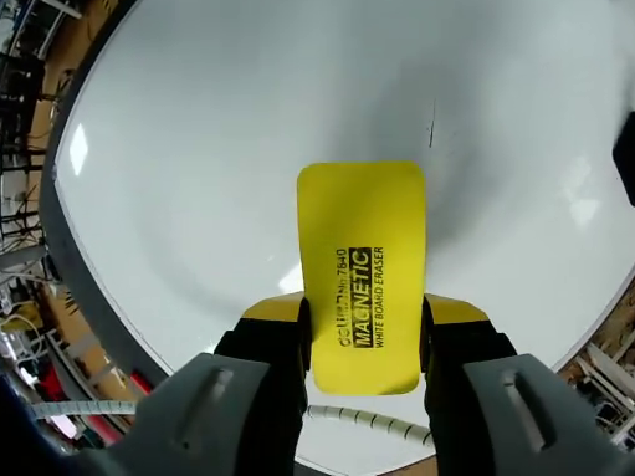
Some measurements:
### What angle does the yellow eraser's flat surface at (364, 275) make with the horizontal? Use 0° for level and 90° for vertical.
6°

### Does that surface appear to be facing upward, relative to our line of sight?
No

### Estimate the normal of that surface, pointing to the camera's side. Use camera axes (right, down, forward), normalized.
(-0.20, 0.15, -0.97)

